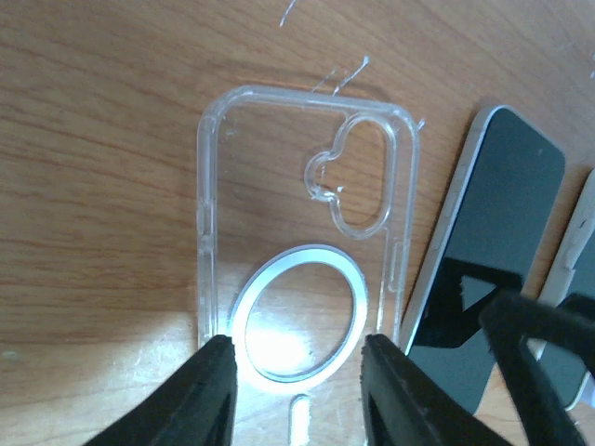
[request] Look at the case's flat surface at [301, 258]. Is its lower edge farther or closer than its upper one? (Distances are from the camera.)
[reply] farther
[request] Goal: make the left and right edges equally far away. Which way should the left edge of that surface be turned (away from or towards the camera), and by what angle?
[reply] turn it away from the camera by 32°
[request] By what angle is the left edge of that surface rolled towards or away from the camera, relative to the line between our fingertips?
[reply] towards the camera by 30°
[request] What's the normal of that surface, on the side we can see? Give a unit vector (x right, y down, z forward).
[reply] [0.50, 0.17, -0.85]
